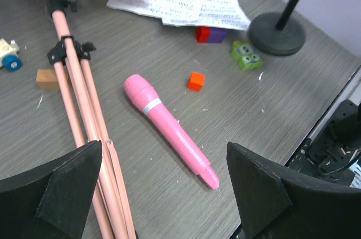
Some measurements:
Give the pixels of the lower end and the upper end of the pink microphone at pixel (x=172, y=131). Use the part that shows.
(x=219, y=187) and (x=127, y=78)
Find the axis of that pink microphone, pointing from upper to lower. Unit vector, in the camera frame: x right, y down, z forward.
[0.65, 0.76, -0.11]
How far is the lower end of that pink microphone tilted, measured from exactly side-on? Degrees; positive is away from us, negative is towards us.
-6
